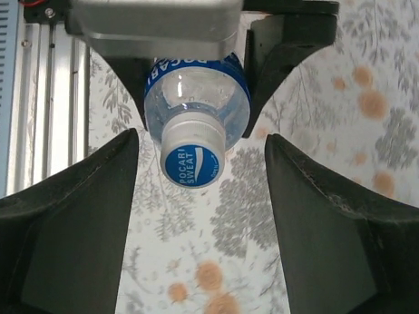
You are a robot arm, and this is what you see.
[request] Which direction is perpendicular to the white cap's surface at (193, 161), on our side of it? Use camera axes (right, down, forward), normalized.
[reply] [-0.01, 0.59, -0.80]
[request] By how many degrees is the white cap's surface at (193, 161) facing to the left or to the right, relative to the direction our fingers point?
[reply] To the left by 1°
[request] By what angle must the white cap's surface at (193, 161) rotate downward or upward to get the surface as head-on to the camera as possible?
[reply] Turn it upward by 37°
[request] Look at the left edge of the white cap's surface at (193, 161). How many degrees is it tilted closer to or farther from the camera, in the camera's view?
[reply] Farther from the camera by 3°
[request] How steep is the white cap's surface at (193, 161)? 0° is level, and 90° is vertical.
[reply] 44°
